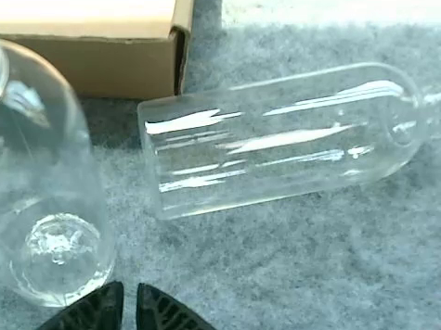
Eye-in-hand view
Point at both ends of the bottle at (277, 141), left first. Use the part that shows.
(146, 172) and (439, 102)
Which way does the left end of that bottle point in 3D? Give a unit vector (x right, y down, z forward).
[-0.95, 0.22, -0.20]
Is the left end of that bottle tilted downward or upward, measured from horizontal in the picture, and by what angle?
downward by 13 deg
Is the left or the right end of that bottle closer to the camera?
the left end
